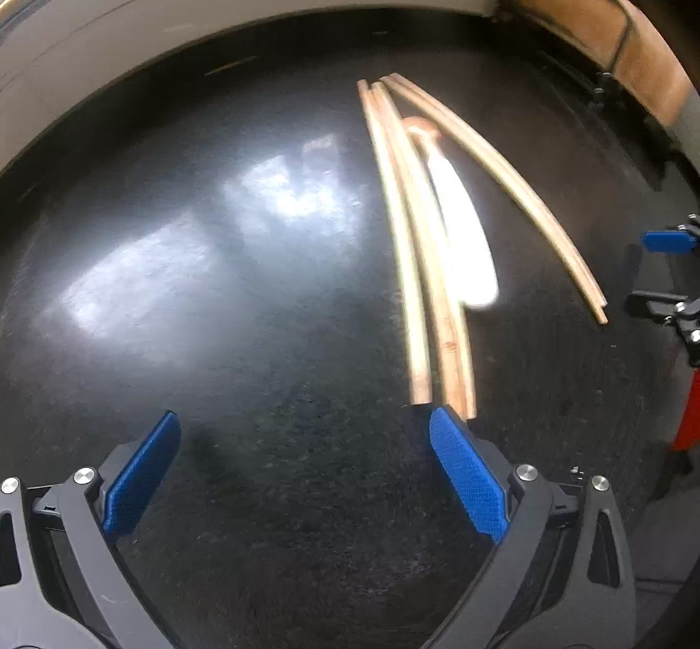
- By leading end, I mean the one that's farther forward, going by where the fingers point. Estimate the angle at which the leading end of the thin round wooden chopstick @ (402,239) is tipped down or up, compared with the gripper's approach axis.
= up by 57°
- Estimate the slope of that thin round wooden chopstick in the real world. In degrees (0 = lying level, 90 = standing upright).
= 0°
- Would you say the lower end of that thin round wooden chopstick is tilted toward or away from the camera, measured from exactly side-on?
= toward the camera
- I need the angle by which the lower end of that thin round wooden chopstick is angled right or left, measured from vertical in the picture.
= right by 11°
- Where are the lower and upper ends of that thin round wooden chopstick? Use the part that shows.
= (421,403) and (360,80)
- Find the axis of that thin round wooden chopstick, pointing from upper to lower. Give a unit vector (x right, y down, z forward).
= x=0.05, y=0.95, z=-0.31
